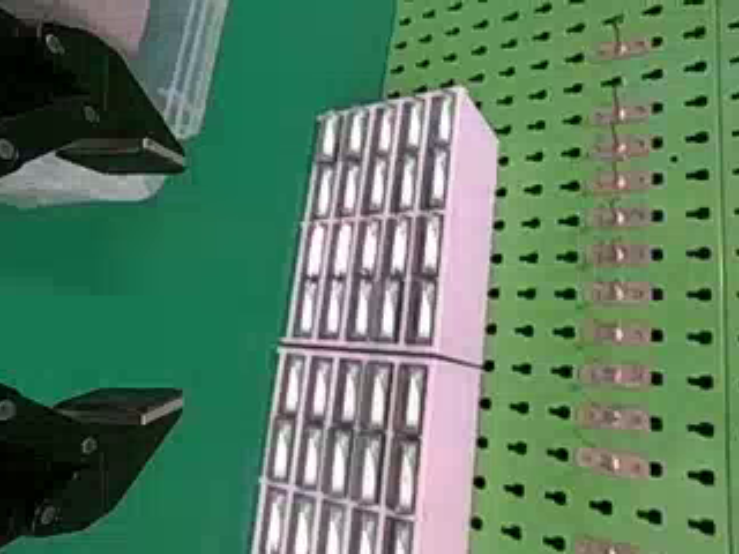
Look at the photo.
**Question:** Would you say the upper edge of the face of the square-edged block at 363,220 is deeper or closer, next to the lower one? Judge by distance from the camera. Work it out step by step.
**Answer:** Normal (right, down, forward): (-0.51, -0.25, -0.82)
Result: Deeper

